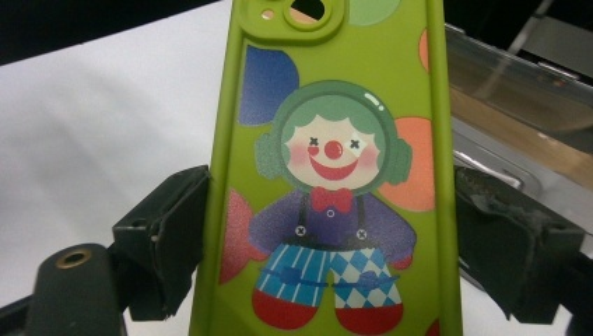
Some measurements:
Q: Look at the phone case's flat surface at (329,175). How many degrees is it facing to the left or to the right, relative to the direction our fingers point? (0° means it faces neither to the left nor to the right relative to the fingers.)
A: 5° to the left
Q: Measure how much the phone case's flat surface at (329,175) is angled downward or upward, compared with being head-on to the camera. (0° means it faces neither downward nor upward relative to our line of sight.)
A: 12° upward
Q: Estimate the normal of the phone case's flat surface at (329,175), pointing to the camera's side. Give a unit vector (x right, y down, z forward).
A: (-0.07, -0.23, -0.97)
